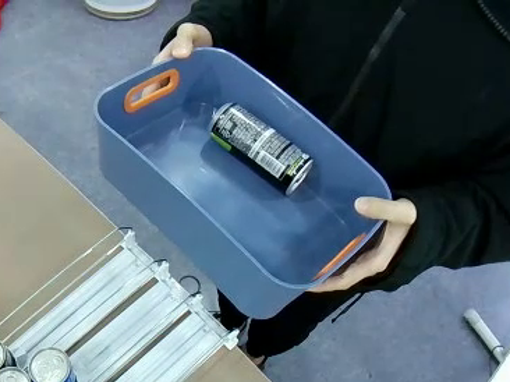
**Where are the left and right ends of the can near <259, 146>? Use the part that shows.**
<214, 114> and <303, 180>

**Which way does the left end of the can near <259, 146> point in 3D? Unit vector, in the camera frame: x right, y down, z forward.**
[-0.78, -0.61, 0.13]

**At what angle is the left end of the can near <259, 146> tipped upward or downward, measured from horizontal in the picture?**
37° up

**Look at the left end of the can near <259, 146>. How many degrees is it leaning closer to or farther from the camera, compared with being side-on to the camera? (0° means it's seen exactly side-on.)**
10° farther

